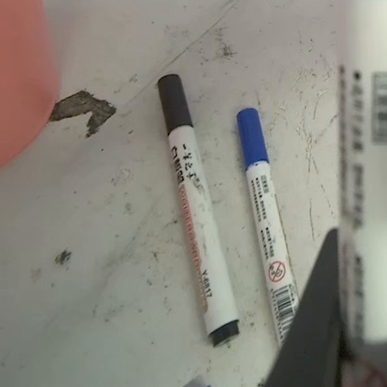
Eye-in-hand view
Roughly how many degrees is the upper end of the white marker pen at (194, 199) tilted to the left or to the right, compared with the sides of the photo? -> Left by 13 degrees
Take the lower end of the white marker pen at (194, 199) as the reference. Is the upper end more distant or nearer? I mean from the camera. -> More distant
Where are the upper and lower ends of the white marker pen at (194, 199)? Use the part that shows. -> (166, 75) and (226, 341)
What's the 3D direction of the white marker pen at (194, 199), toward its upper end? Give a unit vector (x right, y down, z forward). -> x=-0.27, y=-0.89, z=0.36
